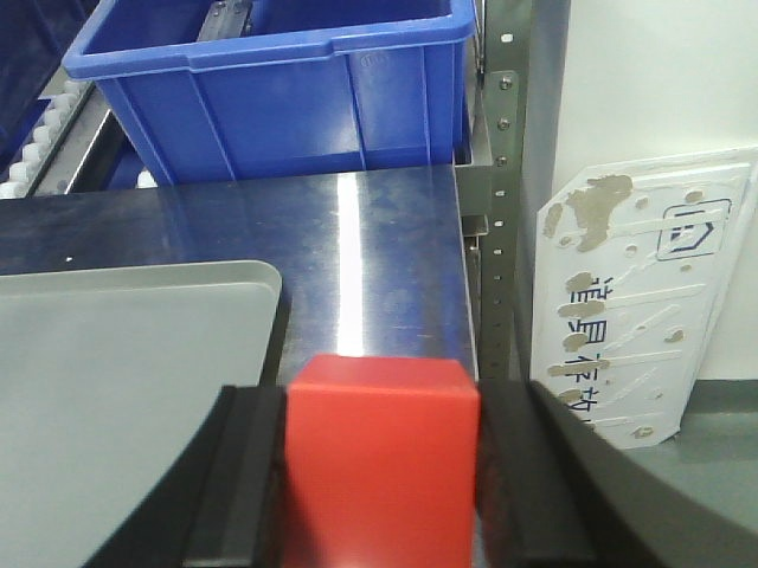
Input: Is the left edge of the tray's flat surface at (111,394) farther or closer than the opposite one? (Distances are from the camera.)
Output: farther
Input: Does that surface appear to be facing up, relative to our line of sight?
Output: yep
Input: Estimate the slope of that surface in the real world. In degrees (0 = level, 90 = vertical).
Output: 3°
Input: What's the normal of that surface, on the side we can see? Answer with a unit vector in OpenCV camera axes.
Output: x=-0.15, y=-0.70, z=-0.70
